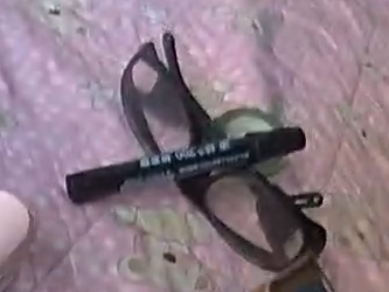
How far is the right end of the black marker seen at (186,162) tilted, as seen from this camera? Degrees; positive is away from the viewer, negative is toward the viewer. 23
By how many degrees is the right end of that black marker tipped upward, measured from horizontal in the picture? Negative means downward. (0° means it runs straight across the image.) 11
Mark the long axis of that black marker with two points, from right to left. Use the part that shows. (305,138) and (65,186)
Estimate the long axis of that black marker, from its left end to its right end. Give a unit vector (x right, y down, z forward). [0.90, -0.18, 0.39]
